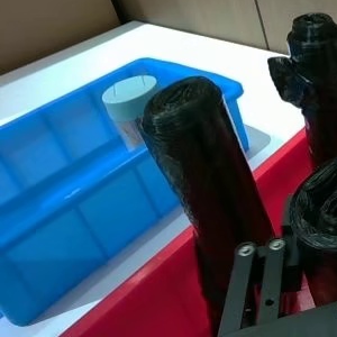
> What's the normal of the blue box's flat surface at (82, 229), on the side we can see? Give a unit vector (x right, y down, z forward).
x=0.57, y=0.35, z=-0.74
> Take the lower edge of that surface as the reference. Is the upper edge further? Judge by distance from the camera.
no
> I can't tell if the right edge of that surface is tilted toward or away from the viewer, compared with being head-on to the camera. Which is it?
away
